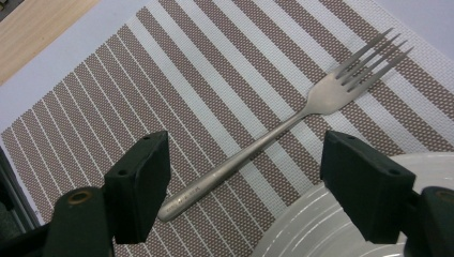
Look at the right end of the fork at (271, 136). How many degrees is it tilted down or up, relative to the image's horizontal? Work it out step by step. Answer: Ends: right (404, 40); left (158, 218)
Result: up by 36 degrees
